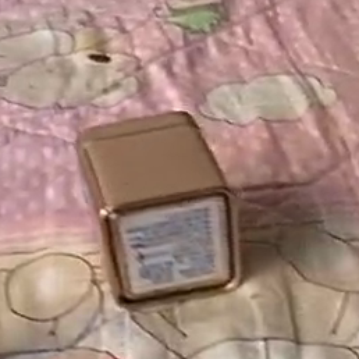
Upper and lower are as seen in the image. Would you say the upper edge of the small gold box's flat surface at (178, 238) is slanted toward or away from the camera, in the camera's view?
Toward.
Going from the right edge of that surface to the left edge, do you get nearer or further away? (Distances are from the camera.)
Nearer.
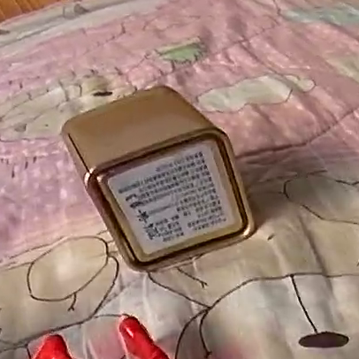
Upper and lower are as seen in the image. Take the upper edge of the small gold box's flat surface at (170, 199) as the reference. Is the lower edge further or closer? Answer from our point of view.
Further.
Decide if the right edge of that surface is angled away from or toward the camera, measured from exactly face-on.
Away.
